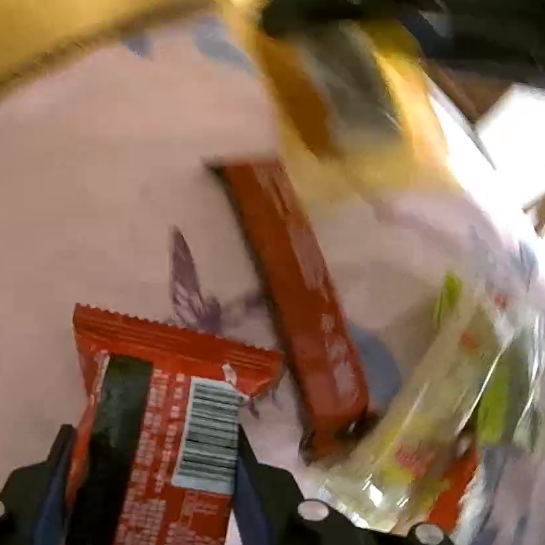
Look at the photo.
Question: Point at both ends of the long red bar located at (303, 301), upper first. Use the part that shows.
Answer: (241, 156) and (350, 452)

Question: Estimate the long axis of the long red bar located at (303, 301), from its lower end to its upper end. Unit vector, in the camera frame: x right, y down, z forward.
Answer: [-0.34, -0.90, 0.28]

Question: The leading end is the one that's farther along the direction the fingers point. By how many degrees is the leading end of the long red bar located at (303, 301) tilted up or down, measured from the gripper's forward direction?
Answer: Up by 60°.

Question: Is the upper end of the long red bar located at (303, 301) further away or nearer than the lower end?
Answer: Further away.

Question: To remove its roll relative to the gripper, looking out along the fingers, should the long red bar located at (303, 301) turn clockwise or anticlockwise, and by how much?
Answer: Turn it clockwise by 17°.

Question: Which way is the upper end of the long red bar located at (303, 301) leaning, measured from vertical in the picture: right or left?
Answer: Left.

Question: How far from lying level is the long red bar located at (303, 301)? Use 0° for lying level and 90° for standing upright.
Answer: 1°.

